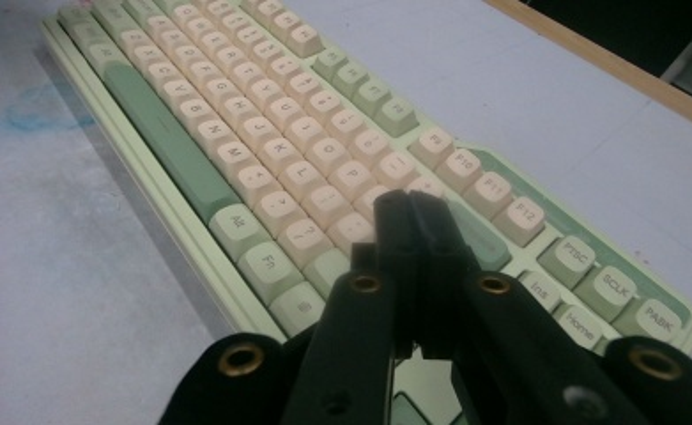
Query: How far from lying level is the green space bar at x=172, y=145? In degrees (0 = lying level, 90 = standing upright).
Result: 0 deg
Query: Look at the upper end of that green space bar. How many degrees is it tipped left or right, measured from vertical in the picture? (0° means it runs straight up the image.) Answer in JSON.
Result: {"direction": "left", "degrees": 39}
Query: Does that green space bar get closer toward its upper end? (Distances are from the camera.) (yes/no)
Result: no
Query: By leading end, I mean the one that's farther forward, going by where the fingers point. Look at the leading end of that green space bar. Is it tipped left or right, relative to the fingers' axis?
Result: left
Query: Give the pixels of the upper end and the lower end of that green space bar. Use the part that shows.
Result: x=110, y=66 and x=225, y=211
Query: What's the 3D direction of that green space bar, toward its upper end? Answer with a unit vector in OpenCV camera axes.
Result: (-0.64, -0.65, 0.43)
